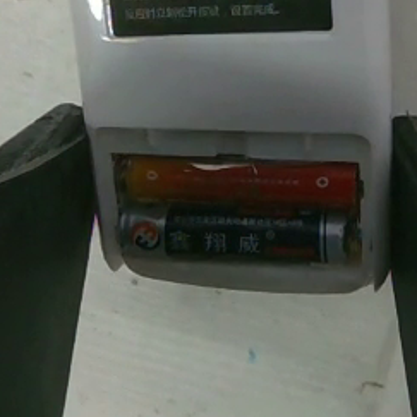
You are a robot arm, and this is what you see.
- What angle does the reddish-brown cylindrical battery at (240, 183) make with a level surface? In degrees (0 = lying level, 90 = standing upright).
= 2°
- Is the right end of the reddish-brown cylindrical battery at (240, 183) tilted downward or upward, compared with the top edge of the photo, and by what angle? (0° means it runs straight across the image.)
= 2° downward
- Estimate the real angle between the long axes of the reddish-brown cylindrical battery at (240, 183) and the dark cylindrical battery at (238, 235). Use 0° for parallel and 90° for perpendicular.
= 2°
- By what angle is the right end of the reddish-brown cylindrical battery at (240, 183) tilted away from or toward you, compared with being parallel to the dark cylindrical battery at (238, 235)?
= 2° toward me
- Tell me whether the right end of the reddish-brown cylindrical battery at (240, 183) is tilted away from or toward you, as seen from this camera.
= toward me
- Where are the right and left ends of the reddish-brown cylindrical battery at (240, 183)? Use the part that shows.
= (359, 186) and (121, 180)
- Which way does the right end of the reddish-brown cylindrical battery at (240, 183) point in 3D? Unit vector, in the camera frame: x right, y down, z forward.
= [0.97, 0.04, -0.24]
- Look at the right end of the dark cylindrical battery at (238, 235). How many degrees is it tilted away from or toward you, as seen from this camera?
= 9° toward me
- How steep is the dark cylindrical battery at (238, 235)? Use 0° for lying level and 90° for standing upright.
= 4°
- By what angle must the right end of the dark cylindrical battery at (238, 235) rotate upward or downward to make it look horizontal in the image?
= turn it 2° upward
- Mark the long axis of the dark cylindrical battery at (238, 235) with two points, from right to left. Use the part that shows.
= (357, 240) and (119, 230)
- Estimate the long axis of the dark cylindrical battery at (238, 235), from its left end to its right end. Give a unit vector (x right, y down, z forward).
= [0.98, 0.04, -0.20]
